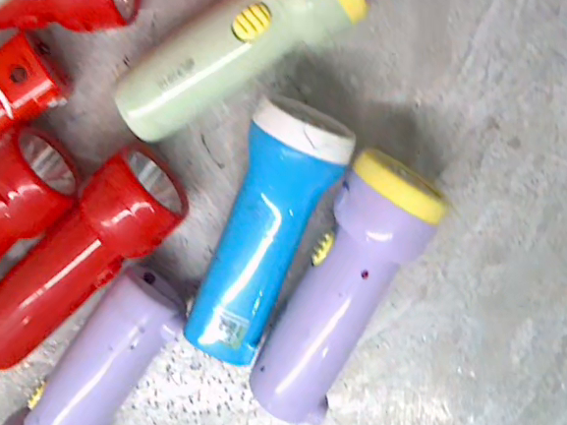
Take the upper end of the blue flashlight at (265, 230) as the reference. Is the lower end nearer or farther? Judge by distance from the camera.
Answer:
Farther
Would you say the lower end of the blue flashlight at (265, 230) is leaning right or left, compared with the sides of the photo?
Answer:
Left
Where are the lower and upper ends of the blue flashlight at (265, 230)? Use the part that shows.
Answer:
(216, 358) and (311, 108)
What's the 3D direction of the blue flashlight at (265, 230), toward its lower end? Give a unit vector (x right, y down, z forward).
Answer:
[-0.37, 0.87, 0.33]
